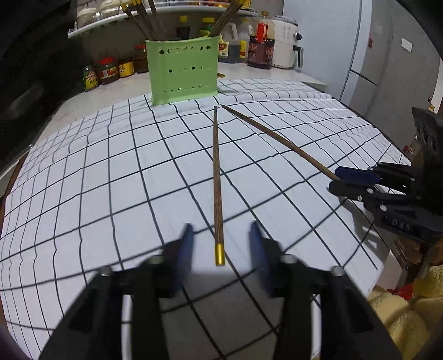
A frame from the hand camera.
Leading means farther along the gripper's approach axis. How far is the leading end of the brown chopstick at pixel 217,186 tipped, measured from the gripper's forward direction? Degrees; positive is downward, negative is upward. -34
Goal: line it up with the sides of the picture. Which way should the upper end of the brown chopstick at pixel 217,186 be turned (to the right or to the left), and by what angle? turn it to the right by 2 degrees
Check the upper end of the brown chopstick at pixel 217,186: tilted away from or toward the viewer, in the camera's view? away from the viewer
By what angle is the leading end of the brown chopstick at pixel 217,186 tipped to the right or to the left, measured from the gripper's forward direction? to the left by 3 degrees
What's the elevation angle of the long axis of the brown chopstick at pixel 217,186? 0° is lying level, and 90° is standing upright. 0 degrees
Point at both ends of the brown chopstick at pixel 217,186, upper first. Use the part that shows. 214,106 and 220,265
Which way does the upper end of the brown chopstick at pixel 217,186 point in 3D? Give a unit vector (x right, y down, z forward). [-0.04, -0.74, 0.68]
